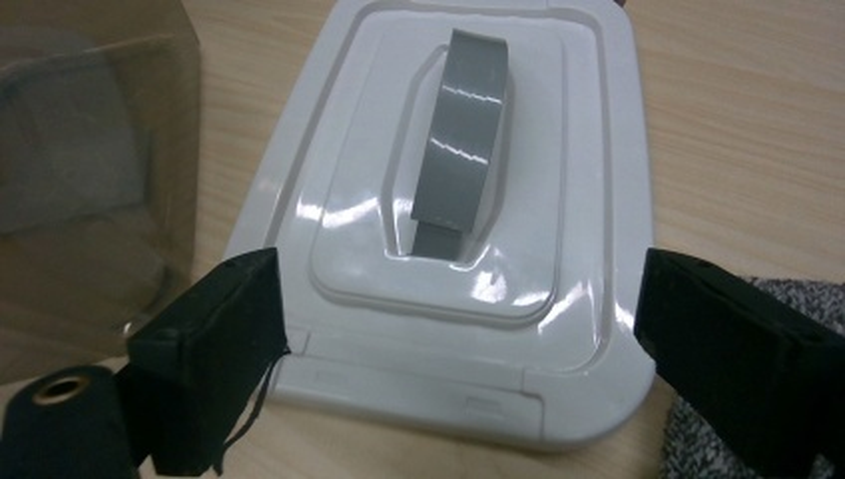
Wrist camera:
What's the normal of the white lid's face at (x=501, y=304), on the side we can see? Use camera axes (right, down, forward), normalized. [-0.02, -0.52, -0.86]
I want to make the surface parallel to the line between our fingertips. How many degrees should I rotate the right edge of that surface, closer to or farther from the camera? turn it 2° farther from the camera
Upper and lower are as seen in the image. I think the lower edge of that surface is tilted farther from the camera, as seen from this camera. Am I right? no
